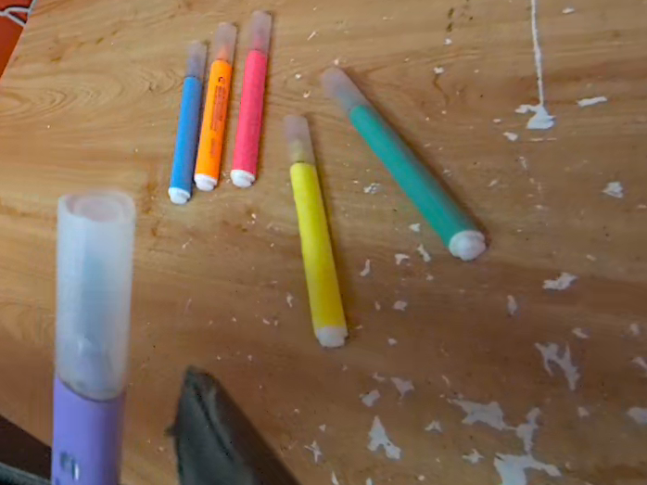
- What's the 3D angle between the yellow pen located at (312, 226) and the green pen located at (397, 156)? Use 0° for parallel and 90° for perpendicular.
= 19°
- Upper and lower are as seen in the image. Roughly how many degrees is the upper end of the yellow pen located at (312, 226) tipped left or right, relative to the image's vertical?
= left by 9°
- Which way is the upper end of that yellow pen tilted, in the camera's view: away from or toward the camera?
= away from the camera
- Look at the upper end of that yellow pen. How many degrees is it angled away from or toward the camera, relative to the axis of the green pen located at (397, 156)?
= toward the camera by 6°
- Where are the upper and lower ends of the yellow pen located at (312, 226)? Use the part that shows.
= (294, 115) and (332, 347)
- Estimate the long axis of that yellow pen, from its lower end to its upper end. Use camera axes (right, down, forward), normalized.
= [-0.10, -0.87, 0.48]
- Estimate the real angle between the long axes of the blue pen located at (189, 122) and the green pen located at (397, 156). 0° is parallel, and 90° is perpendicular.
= 28°
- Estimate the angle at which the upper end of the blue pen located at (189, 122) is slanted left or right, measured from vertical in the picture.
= right by 7°
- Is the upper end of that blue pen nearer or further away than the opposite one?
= further away
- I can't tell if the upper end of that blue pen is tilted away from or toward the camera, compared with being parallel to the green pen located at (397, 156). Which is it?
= toward the camera
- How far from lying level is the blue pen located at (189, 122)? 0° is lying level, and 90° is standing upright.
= 1°
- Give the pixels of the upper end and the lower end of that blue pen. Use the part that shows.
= (199, 41) and (178, 203)
